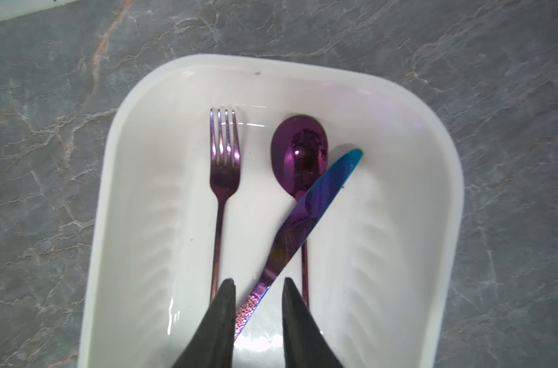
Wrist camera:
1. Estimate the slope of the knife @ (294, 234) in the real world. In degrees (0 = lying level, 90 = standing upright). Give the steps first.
Ends: lower (229, 333); upper (352, 145)
Axis, upper to lower (right, down, forward): (-0.55, 0.83, 0.10)
Up: (0.00, 0.06, -1.00)
Result: 3°
